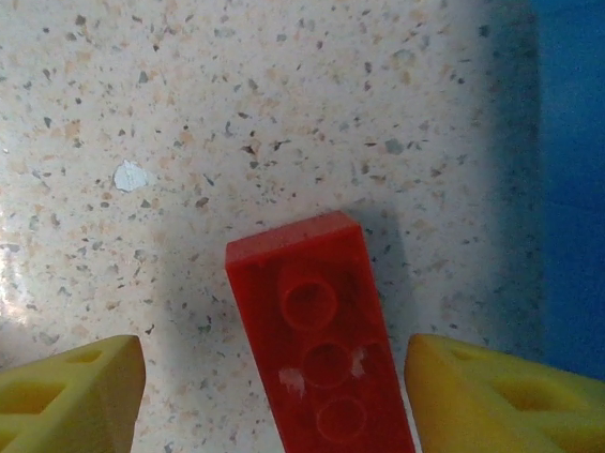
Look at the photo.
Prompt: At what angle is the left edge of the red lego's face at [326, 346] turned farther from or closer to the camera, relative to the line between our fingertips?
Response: 4 degrees closer to the camera

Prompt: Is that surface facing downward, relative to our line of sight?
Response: Yes

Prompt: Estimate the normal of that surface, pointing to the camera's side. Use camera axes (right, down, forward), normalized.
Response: x=0.15, y=0.22, z=-0.96

